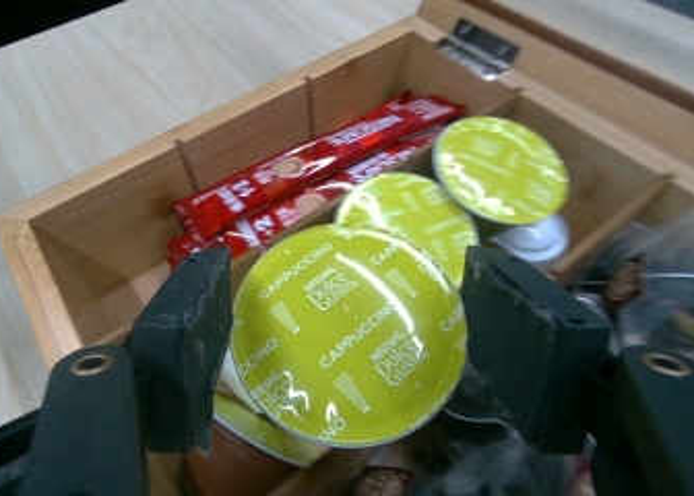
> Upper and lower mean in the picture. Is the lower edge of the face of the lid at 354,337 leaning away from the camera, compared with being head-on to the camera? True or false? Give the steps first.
Normal (right, down, forward): (-0.02, -0.35, -0.94)
Result: False.
